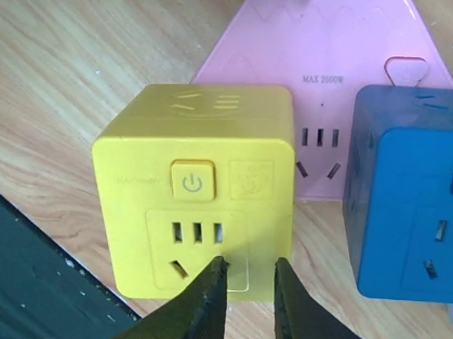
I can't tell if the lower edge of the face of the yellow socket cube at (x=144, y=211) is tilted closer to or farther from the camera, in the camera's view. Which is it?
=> farther
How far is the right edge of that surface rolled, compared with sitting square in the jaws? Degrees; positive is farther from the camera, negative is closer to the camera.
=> -1
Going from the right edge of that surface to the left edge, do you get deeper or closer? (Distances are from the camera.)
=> deeper
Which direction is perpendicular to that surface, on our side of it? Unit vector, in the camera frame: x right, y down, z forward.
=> x=-0.11, y=0.41, z=-0.91
